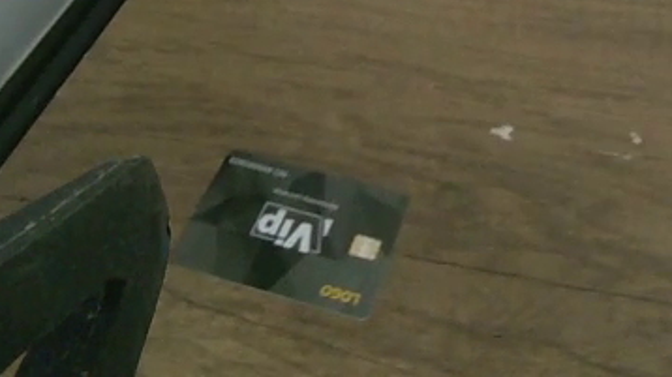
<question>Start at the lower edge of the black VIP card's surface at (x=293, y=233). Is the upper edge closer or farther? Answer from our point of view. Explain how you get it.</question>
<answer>Normal (right, down, forward): [-0.10, -0.49, -0.87]
Result: Farther</answer>
